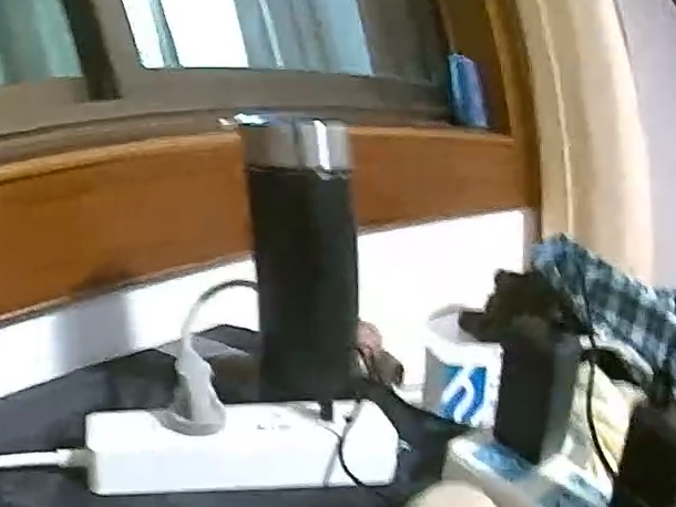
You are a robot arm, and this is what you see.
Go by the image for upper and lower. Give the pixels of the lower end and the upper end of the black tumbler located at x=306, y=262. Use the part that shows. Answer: x=306, y=407 and x=291, y=117
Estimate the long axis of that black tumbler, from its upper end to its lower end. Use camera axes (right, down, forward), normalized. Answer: (-0.03, 0.98, 0.18)
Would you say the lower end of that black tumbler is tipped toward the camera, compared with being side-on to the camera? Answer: no
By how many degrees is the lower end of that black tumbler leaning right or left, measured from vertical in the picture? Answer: 3 degrees right
